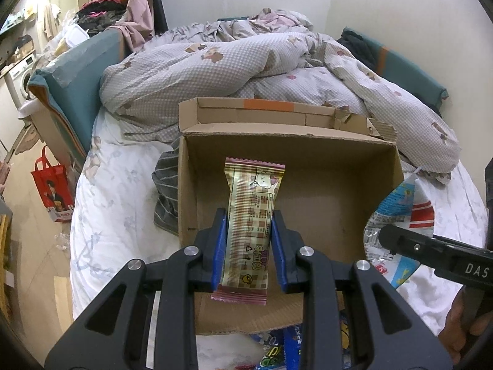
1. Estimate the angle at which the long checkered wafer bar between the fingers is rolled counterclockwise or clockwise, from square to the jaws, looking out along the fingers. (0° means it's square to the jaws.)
5° clockwise
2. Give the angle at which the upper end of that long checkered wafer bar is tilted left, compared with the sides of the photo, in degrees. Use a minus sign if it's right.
-5
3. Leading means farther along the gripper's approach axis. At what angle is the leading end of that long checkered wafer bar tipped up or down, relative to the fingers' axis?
59° up
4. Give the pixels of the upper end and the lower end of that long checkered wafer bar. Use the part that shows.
[254, 159] and [242, 303]
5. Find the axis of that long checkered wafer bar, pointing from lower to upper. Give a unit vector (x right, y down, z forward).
(0.08, -0.98, 0.18)
